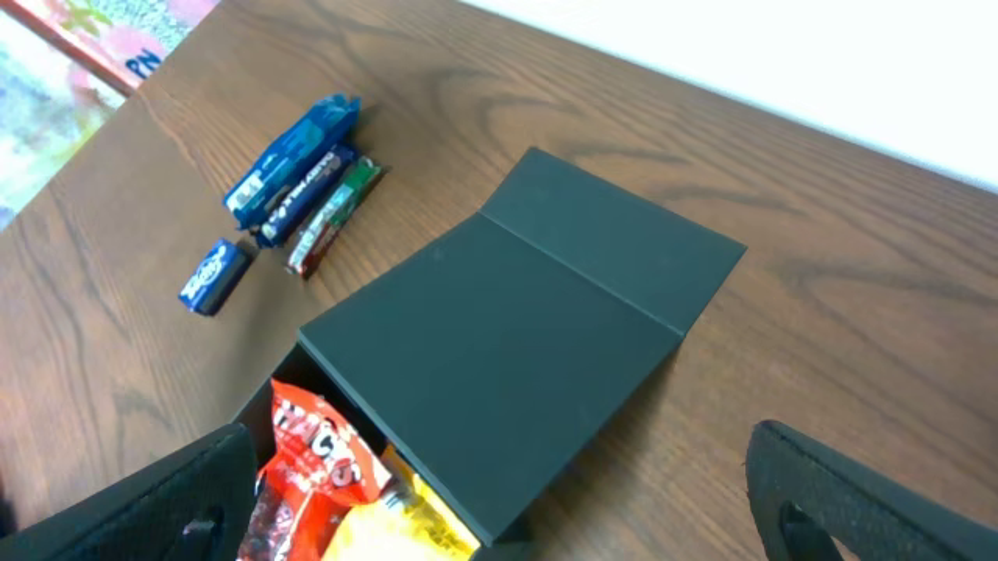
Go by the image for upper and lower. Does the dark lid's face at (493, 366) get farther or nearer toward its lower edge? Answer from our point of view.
nearer

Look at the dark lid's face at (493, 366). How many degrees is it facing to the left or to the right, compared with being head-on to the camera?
3° to the left

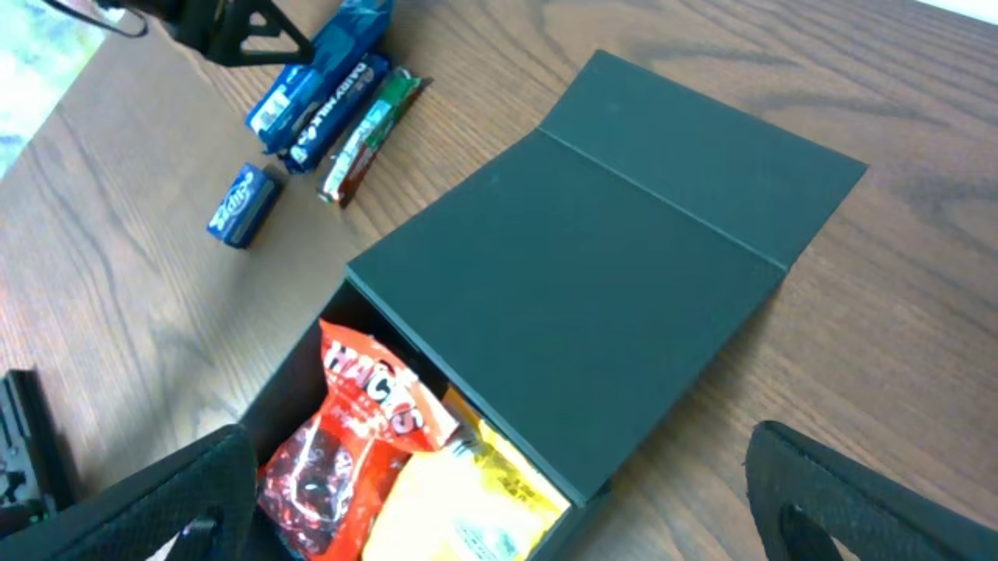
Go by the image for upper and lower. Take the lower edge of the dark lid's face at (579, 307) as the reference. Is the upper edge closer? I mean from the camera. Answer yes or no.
no

